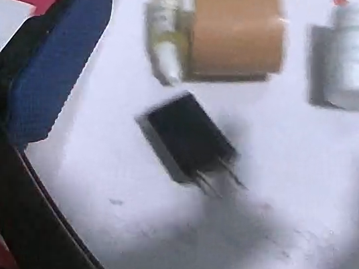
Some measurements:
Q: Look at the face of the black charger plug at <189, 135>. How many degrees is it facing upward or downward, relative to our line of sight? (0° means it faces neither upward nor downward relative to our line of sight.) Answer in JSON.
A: {"direction": "up", "degrees": 14}
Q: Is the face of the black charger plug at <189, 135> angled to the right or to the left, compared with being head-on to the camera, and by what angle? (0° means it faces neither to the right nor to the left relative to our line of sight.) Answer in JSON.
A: {"direction": "left", "degrees": 4}
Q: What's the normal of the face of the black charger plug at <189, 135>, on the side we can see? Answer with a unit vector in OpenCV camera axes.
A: x=-0.09, y=-0.24, z=-0.97
